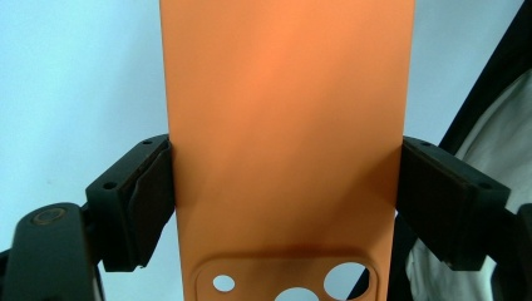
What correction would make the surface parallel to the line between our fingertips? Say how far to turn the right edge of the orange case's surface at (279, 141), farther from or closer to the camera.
Turn it 1 degree closer to the camera
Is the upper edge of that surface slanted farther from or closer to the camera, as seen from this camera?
Closer
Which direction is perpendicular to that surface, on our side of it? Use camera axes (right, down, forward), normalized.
(0.02, 0.22, -0.98)
